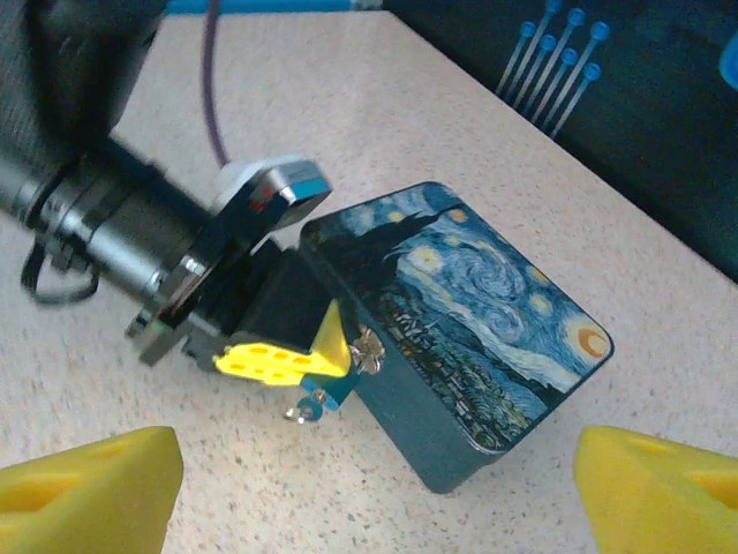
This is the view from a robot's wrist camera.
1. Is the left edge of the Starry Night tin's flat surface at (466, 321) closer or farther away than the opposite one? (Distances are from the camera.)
Closer.
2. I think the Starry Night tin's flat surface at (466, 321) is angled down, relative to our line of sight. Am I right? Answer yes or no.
No.
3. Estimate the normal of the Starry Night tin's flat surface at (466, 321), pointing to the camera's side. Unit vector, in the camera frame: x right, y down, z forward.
[0.21, -0.63, -0.74]
